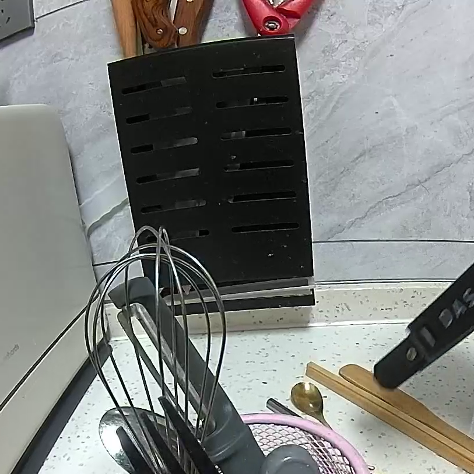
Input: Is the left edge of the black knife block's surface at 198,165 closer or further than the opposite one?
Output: Further
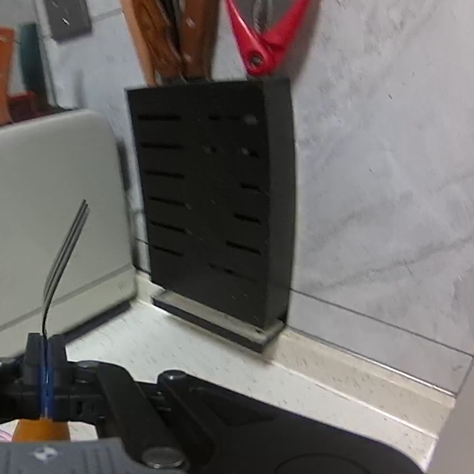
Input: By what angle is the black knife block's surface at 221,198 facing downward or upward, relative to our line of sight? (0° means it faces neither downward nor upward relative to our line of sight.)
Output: 19 degrees down
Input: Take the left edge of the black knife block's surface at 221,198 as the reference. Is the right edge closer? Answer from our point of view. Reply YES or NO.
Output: YES
